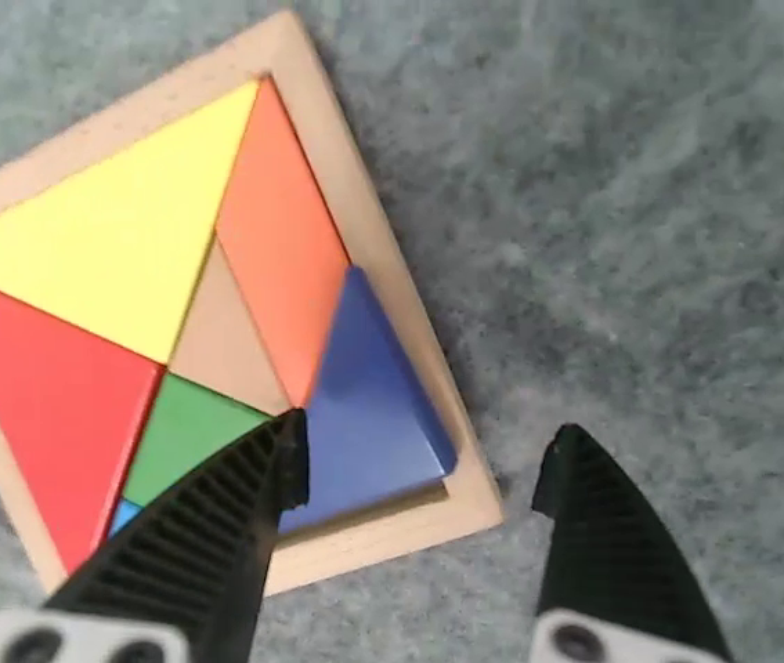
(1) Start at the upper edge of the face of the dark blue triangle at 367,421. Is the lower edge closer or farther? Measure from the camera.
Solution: farther
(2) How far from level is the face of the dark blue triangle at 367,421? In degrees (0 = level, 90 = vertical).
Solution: 2°
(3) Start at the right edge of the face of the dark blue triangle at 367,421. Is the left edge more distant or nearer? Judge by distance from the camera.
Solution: more distant
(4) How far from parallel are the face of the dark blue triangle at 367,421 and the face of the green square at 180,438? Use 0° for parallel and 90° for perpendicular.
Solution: 2°
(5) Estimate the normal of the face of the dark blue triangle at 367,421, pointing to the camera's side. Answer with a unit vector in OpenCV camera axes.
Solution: x=-0.17, y=0.21, z=-0.96
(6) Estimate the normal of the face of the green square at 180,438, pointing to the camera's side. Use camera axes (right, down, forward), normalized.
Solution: x=-0.14, y=0.19, z=-0.97
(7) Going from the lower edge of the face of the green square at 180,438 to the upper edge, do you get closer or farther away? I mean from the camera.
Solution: closer
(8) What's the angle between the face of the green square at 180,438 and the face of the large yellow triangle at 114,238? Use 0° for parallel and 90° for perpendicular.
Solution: 1°
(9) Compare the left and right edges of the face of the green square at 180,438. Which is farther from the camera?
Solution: the left edge
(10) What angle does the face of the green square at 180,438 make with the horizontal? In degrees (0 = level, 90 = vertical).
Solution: 1°
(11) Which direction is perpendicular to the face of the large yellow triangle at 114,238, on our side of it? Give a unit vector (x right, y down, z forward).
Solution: x=-0.13, y=0.17, z=-0.98
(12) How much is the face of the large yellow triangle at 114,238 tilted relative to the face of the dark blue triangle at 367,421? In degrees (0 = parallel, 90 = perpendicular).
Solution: 3°
